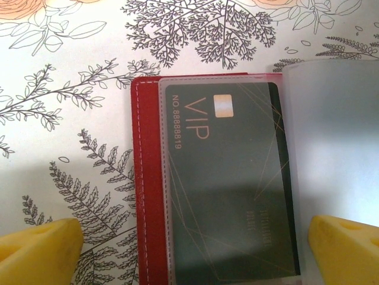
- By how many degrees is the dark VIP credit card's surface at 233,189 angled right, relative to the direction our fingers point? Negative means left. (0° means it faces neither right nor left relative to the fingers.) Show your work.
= Normal (right, down, forward): x=0.05, y=-0.23, z=-0.97
Fingers: x=0.01, y=-0.43, z=0.90
Result: 6
